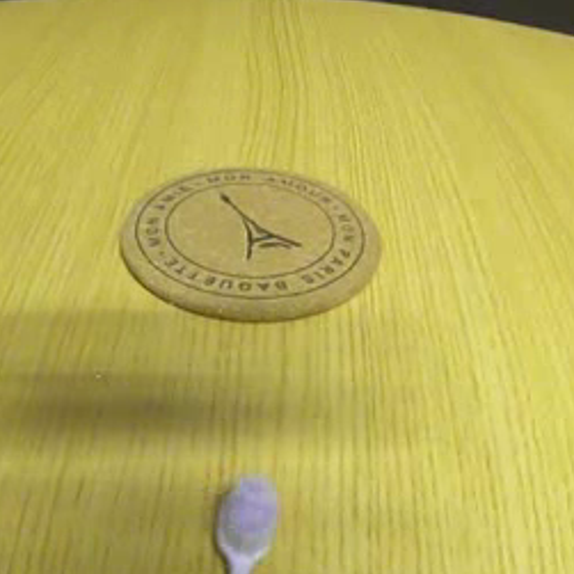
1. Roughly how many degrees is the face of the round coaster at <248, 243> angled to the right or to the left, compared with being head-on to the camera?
5° to the right
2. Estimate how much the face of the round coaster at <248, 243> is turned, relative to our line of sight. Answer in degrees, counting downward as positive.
-53
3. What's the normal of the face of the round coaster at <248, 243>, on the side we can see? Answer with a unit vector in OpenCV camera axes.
[0.09, -0.75, -0.65]
